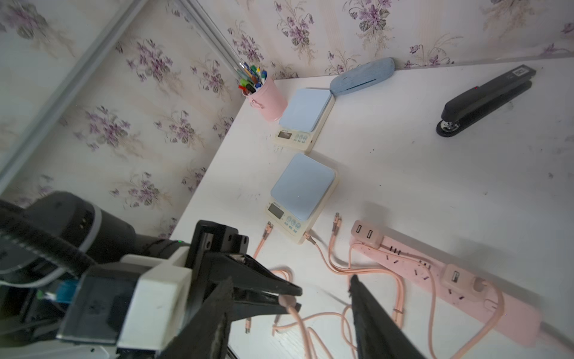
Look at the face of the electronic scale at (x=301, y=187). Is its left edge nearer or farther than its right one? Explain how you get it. Normal (right, down, forward): (-0.49, -0.40, -0.78)
Result: Farther
